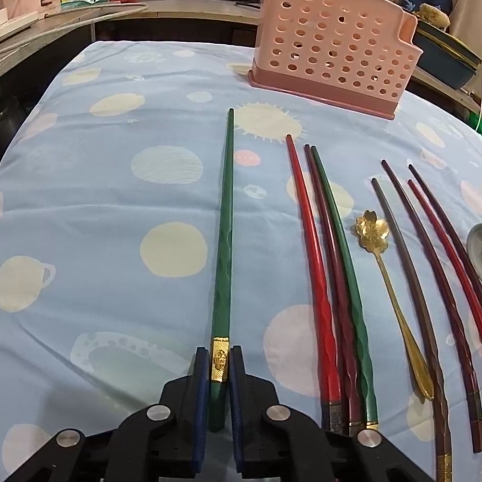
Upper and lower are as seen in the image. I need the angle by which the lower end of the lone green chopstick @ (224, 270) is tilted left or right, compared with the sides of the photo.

left by 2°

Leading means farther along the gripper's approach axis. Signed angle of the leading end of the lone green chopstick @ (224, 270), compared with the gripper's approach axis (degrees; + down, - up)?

-43

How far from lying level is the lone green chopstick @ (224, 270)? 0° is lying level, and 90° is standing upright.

2°

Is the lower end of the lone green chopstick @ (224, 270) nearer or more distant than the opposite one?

nearer

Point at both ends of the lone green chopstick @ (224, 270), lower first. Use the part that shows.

(217, 431) and (230, 108)

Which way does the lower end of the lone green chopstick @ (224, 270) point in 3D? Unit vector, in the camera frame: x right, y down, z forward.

x=0.00, y=0.77, z=-0.63

